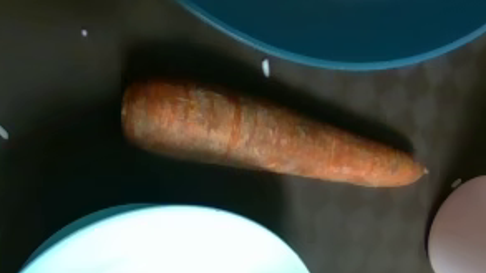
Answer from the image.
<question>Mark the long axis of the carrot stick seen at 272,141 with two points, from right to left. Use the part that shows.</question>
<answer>423,177 and 122,105</answer>
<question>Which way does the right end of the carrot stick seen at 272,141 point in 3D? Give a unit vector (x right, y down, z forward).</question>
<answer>[0.85, 0.20, 0.49]</answer>
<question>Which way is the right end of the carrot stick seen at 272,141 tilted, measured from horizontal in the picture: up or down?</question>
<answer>down</answer>
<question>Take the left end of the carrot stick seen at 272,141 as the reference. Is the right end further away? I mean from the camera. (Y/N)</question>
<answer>Y</answer>
